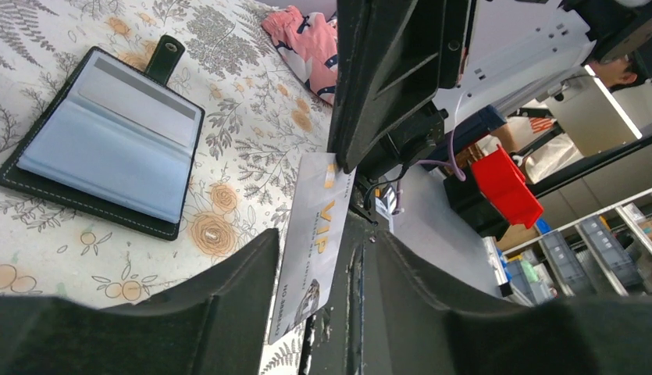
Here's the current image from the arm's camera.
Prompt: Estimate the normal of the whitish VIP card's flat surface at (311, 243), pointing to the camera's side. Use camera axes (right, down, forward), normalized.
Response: (0.84, 0.24, -0.48)

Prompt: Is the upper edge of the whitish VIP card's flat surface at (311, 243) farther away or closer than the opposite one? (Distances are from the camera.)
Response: Closer.

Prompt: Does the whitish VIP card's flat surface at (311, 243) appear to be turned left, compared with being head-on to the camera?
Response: No.

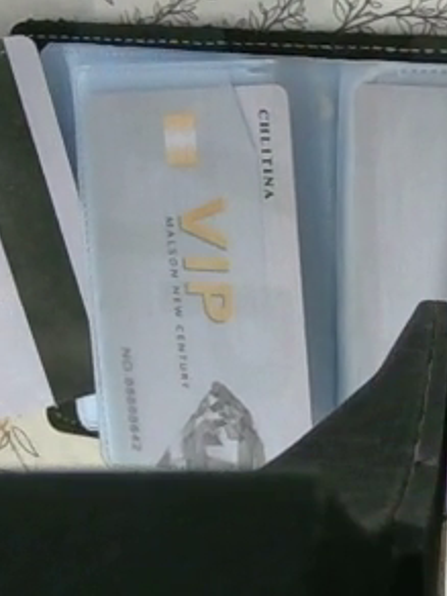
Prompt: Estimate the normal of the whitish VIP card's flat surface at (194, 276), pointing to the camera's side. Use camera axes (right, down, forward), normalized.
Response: (-0.53, 0.28, -0.80)

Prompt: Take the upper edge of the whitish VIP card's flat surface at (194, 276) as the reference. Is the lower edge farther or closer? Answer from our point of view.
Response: Farther.

